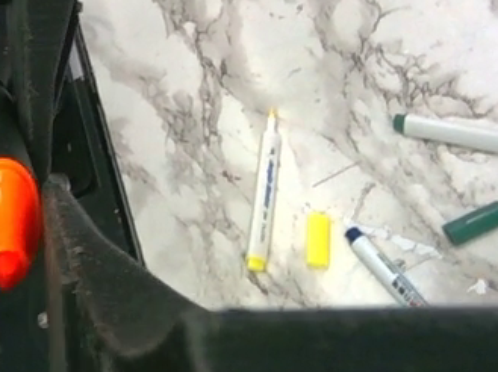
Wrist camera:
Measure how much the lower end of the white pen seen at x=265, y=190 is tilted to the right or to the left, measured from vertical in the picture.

7 degrees to the left

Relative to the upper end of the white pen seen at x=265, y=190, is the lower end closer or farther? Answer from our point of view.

closer

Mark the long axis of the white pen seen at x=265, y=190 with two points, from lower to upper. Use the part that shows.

x=255, y=271 and x=274, y=111

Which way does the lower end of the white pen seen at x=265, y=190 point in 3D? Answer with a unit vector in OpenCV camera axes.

[-0.12, 0.92, -0.38]

